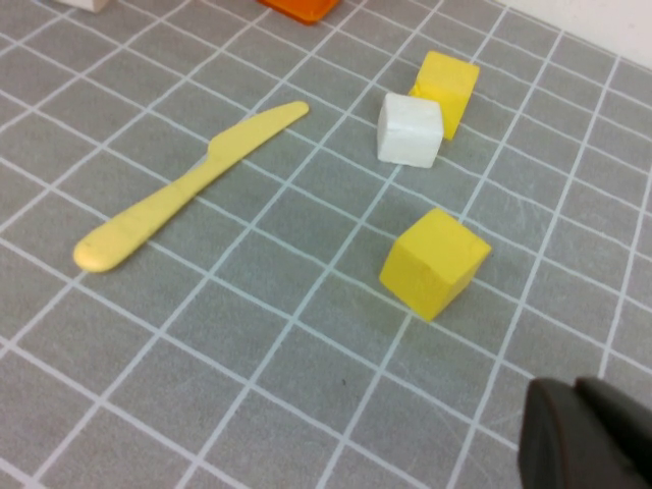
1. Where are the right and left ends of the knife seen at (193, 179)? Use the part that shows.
(299, 94) and (81, 268)
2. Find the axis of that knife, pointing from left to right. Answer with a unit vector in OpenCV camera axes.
x=0.51, y=-0.58, z=0.64
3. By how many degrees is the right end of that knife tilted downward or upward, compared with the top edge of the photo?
39° up
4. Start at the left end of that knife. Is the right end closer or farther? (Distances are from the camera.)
farther
